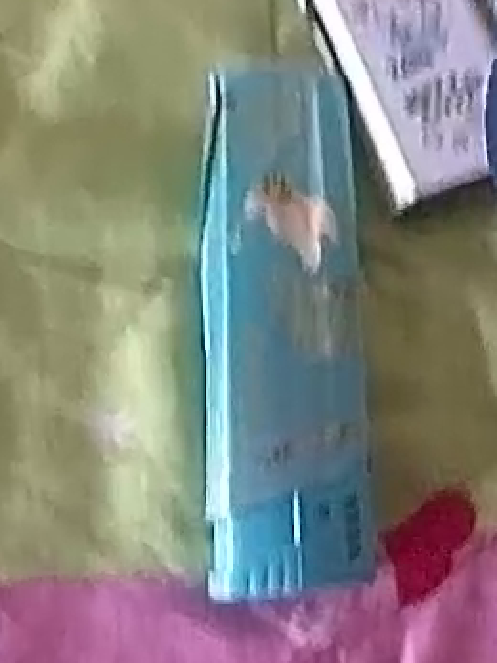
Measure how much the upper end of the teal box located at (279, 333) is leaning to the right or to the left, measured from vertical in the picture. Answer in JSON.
{"direction": "left", "degrees": 3}
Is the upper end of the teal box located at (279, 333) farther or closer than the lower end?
Farther
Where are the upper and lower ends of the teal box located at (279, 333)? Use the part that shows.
(262, 64) and (290, 599)
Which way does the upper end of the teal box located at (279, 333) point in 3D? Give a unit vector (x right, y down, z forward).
x=-0.05, y=-0.98, z=0.21
